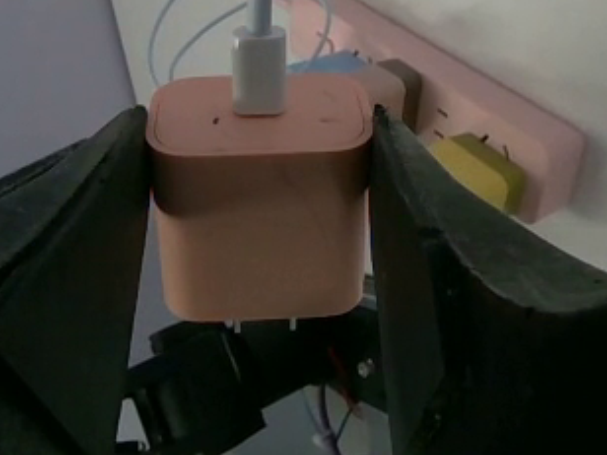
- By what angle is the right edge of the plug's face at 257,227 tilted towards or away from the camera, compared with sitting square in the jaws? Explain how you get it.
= Normal (right, down, forward): x=0.04, y=0.66, z=-0.75
Line between the fingertips: x=1.00, y=0.00, z=0.01
Result: 2 deg away
